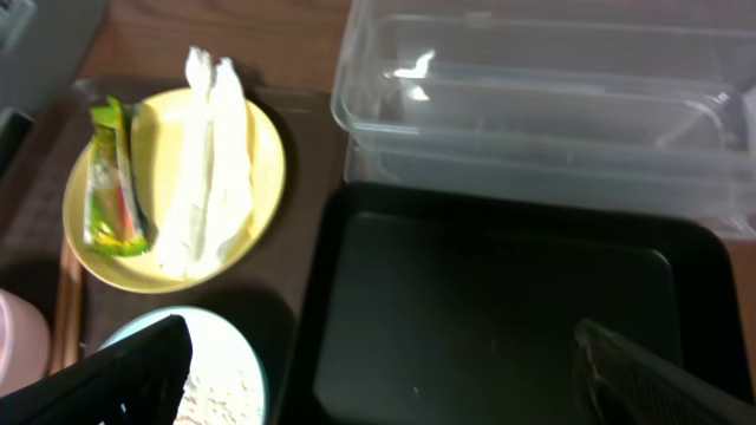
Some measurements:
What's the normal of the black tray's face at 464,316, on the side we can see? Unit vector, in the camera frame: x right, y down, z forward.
[-0.06, -0.36, -0.93]

